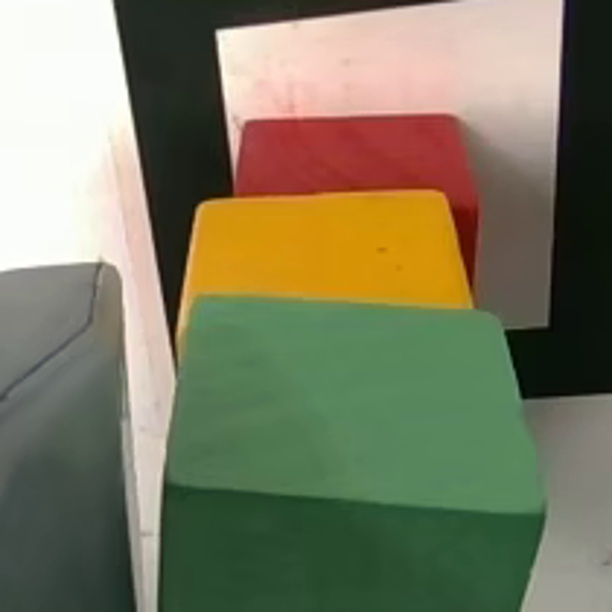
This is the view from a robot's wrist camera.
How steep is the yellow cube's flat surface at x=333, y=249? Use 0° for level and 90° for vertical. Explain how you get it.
Normal (right, down, forward): [-0.01, -0.81, -0.59]
Up: [0.01, 0.51, -0.86]
Result: 85 deg
